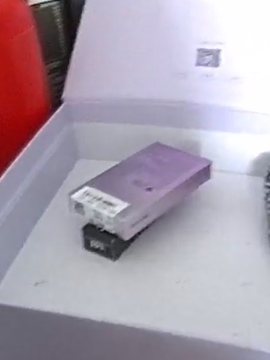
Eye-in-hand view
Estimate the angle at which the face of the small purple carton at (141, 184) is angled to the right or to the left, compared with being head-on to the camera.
6° to the left

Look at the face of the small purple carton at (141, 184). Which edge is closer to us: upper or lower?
the lower edge

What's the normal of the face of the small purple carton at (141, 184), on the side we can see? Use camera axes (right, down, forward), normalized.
(-0.07, -0.84, -0.54)

